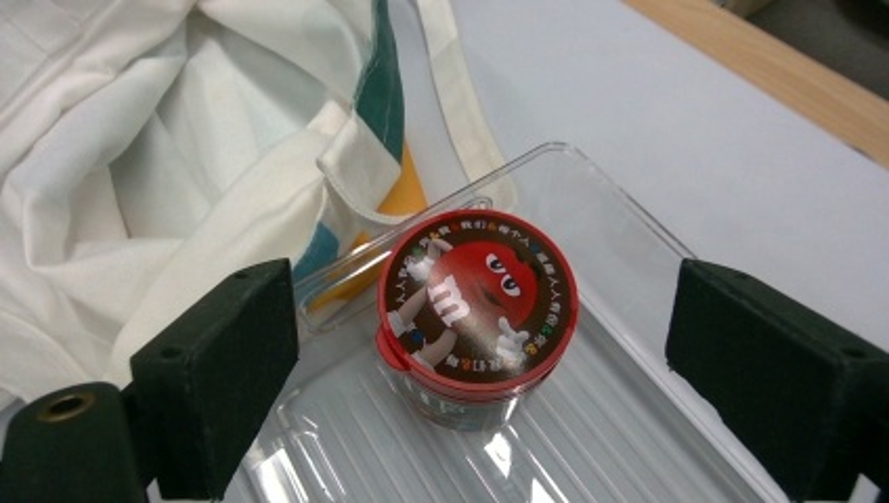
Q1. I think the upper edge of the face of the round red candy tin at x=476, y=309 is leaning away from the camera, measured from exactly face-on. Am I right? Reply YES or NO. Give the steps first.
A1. Normal (right, down, forward): (-0.01, -0.49, -0.87)
Result: YES

